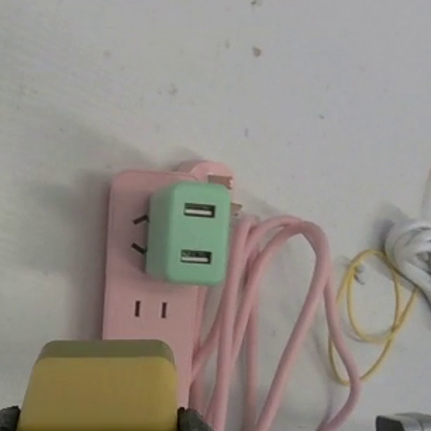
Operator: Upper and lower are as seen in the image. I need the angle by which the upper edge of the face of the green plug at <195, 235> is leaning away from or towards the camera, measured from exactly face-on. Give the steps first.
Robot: Normal (right, down, forward): x=0.36, y=0.05, z=-0.93
Result: 5 deg towards
